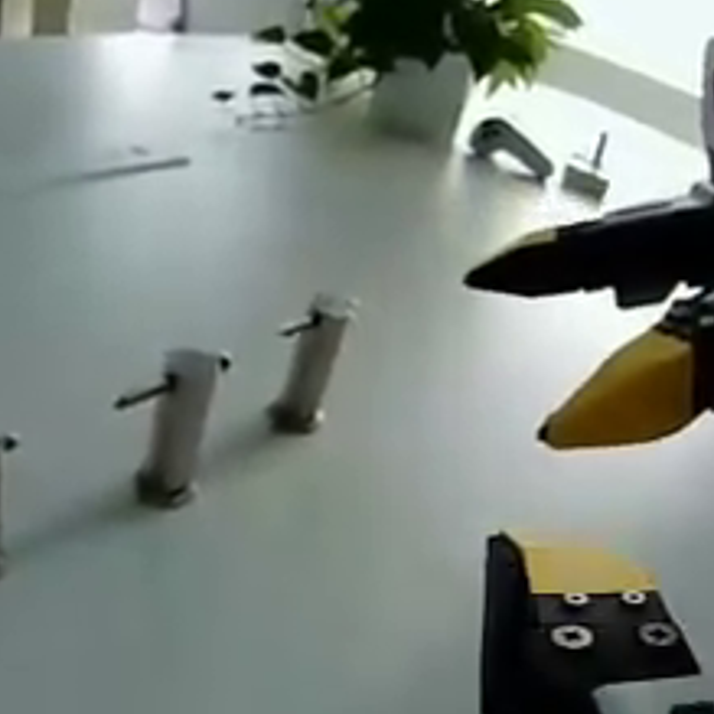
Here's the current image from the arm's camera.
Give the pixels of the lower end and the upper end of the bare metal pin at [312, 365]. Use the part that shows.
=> [288, 434] and [333, 295]
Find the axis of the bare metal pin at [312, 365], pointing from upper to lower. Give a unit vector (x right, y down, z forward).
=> x=-0.28, y=0.81, z=0.51
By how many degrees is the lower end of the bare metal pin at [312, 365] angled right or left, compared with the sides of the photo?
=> 18° left.
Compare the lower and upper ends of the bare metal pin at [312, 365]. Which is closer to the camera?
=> Upper.
